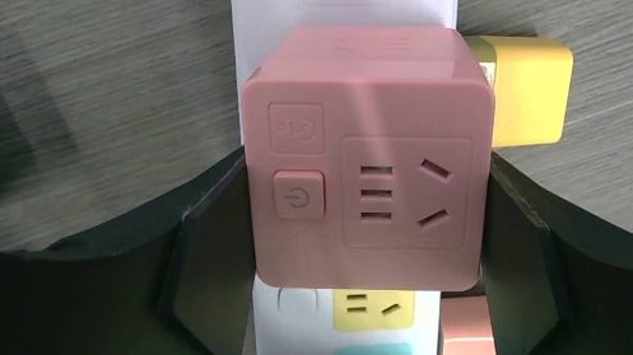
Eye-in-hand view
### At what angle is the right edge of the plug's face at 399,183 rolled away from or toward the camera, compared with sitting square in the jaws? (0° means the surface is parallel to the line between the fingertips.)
toward the camera by 2 degrees

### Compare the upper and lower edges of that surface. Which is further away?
the lower edge

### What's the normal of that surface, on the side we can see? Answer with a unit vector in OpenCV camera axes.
(-0.15, 0.46, -0.87)

